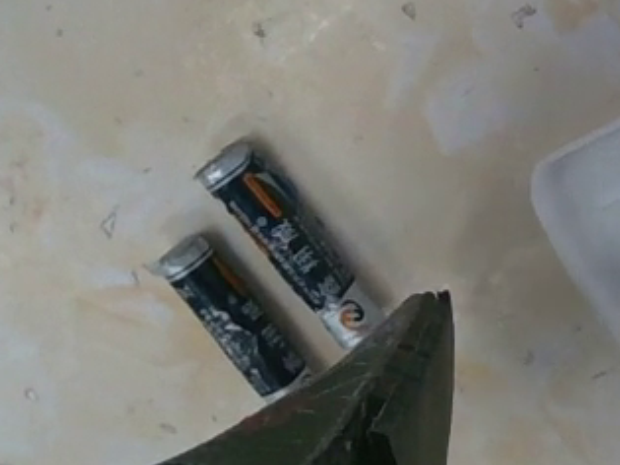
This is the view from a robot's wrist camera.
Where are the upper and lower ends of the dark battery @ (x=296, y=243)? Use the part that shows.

(x=225, y=148) and (x=365, y=336)

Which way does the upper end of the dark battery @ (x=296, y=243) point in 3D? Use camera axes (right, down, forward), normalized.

x=-0.57, y=-0.80, z=-0.18

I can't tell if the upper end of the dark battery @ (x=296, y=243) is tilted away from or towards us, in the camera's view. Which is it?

Towards.

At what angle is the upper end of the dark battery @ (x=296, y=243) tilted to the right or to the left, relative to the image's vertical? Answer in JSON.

{"direction": "left", "degrees": 37}

